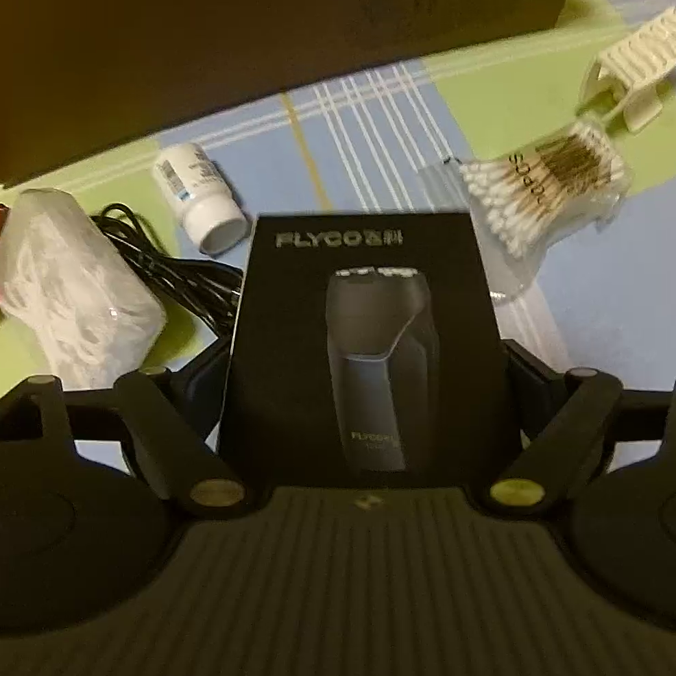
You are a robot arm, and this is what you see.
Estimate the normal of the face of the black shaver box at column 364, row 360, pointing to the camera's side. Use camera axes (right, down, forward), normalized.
[-0.05, -0.53, -0.84]
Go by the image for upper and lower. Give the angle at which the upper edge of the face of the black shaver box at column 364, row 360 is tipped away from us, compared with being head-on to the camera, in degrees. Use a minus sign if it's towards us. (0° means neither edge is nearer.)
30
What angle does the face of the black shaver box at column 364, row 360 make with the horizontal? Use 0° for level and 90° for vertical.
22 deg
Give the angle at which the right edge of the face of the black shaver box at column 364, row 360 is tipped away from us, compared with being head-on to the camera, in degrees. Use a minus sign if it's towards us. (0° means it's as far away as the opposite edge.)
-1
